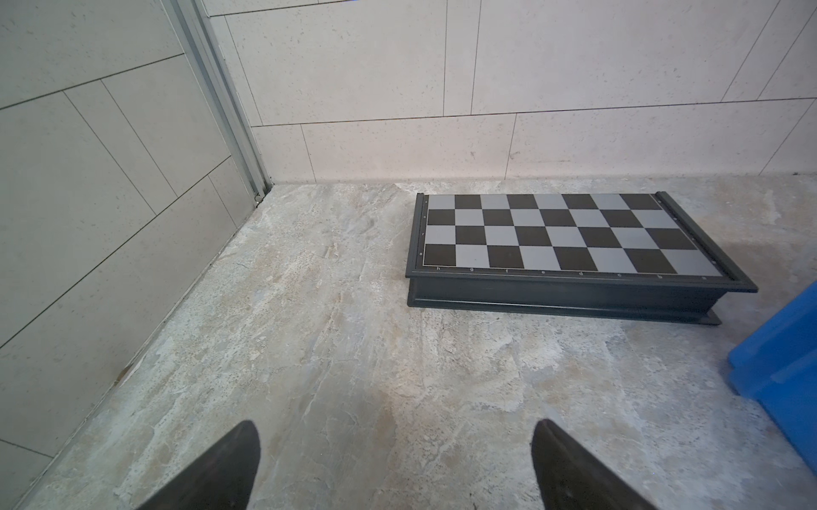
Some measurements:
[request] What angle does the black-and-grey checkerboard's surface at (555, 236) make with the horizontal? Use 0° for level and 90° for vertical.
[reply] 1 degree
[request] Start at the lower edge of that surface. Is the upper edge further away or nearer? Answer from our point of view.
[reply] further away
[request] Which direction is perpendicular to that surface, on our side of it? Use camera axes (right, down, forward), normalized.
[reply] [-0.09, -0.74, -0.67]
